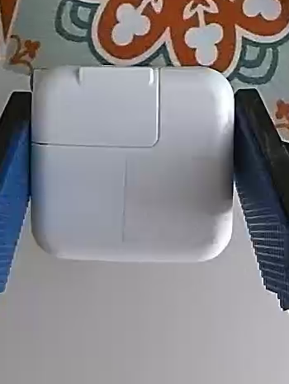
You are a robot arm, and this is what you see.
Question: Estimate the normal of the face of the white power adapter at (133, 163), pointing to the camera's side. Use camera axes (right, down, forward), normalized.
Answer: (0.01, 0.19, -0.98)

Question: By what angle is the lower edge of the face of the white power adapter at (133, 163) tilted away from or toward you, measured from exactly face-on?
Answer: 8° away from me.

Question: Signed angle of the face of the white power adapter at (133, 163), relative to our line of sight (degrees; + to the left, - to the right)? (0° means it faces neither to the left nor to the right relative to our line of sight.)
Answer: 1

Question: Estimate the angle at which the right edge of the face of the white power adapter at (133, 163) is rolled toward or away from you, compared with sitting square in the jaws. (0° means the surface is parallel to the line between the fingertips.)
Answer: 1° toward me.

